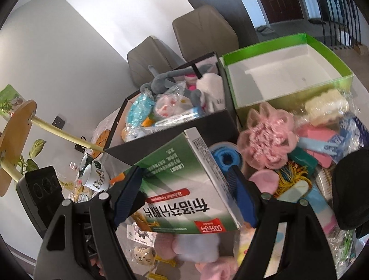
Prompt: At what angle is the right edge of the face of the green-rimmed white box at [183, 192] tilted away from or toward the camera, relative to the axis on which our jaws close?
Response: 29° toward the camera

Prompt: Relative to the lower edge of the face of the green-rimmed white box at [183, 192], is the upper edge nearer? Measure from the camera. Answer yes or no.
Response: yes

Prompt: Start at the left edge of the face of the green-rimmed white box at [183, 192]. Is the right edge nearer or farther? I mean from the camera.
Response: nearer

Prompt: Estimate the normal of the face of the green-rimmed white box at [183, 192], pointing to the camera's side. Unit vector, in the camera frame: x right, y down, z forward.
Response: [-0.49, 0.18, -0.85]

